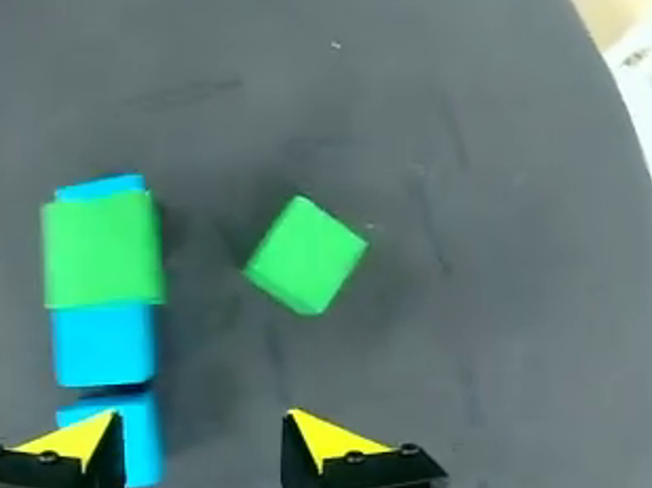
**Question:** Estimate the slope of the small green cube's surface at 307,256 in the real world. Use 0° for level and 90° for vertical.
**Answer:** 1°

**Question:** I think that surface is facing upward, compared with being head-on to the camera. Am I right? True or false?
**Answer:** True

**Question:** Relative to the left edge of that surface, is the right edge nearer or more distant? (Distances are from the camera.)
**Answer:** More distant

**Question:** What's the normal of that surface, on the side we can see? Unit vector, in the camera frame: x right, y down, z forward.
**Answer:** x=0.25, y=-0.17, z=-0.95

